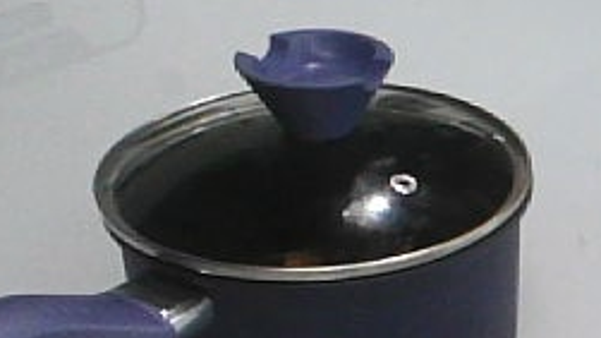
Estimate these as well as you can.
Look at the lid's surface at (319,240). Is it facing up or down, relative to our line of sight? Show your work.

Normal (right, down, forward): x=-0.05, y=-0.90, z=-0.43
Result: up

